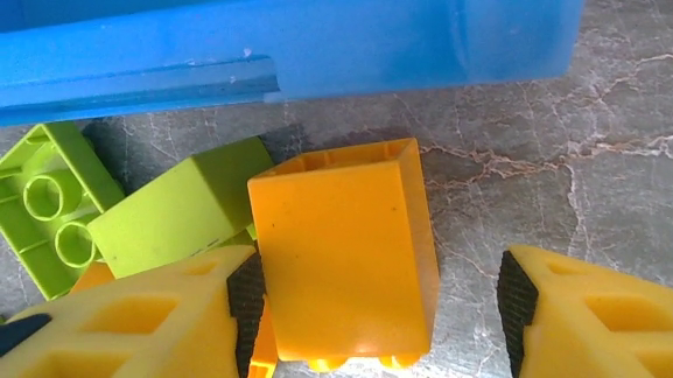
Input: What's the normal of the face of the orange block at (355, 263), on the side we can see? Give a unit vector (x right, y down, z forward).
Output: [-0.23, 0.23, -0.94]
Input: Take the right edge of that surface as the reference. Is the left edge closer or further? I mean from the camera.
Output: further
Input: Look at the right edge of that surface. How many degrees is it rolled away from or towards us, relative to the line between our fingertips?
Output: 8° towards us
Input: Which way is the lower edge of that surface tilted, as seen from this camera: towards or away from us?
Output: away from us
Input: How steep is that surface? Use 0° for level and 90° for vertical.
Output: 3°
